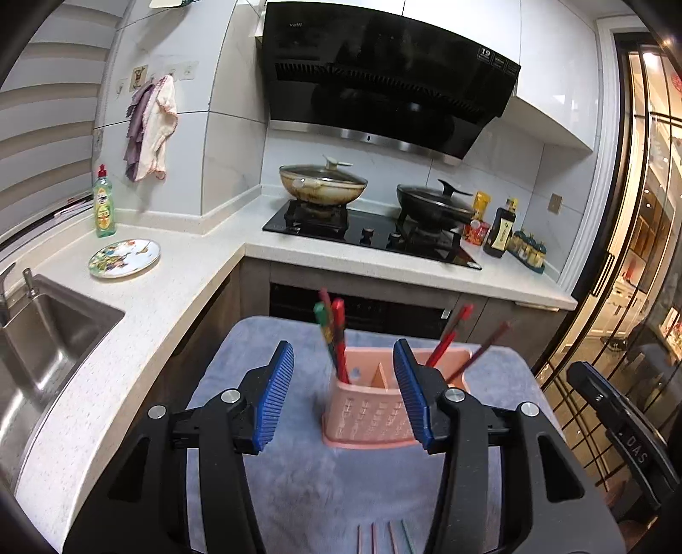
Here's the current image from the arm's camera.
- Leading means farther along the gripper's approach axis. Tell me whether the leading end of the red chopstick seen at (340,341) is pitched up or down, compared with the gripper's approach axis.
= Down.
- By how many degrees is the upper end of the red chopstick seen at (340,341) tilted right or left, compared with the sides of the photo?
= Left by 4°.
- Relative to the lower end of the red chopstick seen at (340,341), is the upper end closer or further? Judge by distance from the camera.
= Closer.
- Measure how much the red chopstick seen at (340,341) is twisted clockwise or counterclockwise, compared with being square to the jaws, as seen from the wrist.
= Counterclockwise by 3°.
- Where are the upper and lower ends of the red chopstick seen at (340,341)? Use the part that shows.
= (337,298) and (343,384)
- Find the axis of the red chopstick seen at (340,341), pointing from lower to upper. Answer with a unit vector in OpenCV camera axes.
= x=-0.04, y=-0.83, z=-0.56
